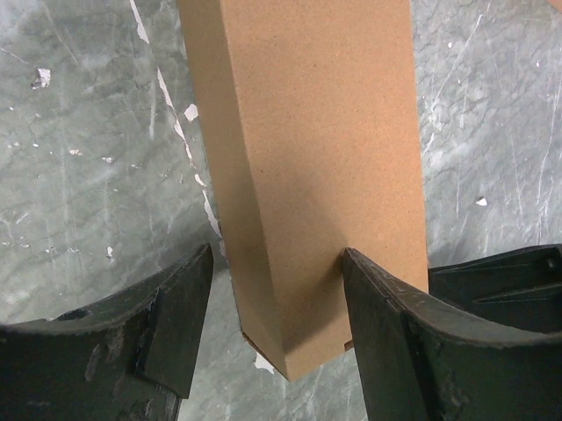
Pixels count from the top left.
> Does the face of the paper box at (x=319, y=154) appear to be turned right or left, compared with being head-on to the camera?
right
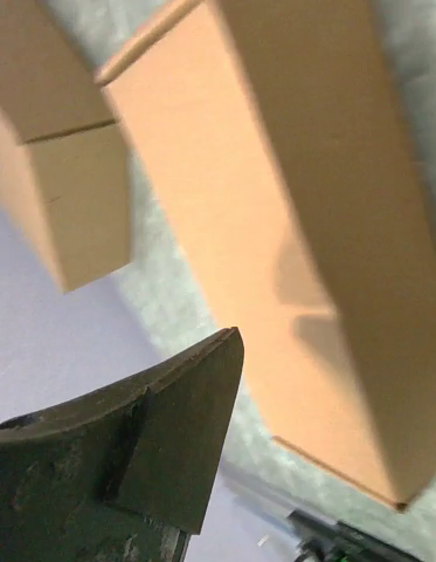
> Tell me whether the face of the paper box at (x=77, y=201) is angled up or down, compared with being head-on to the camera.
down
